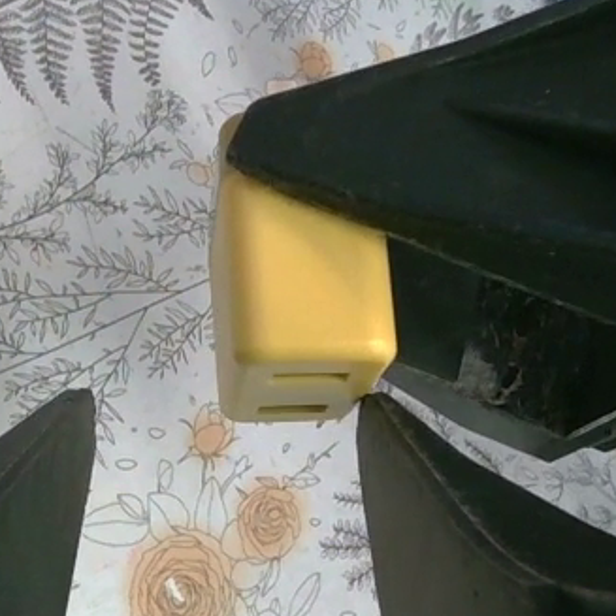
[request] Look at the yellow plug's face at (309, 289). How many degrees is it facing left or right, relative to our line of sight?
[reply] Right by 11 degrees
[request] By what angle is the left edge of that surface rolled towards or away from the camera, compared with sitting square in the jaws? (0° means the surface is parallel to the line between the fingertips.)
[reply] Towards by 6 degrees
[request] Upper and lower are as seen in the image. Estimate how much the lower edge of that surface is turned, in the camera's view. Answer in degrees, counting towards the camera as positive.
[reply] 14
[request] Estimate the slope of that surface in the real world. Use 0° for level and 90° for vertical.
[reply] 24 degrees
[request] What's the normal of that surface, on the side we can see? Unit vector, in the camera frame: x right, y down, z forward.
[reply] (0.18, -0.22, -0.96)
